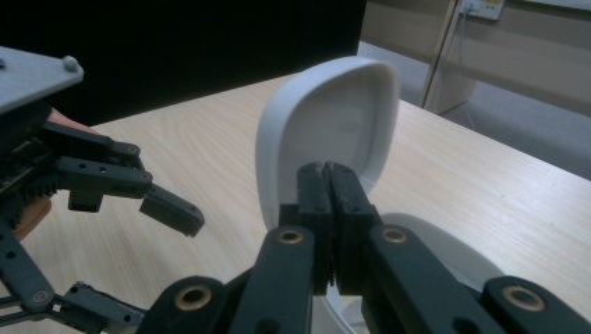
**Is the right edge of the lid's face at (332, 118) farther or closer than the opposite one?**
farther

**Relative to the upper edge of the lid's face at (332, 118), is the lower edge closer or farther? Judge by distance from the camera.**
farther

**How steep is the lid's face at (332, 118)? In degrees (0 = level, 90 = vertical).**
85°

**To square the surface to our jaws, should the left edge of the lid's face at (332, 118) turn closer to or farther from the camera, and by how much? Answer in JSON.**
{"turn": "farther", "degrees": 40}

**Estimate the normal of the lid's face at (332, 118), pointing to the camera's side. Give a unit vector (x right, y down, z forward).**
x=0.65, y=0.55, z=-0.53

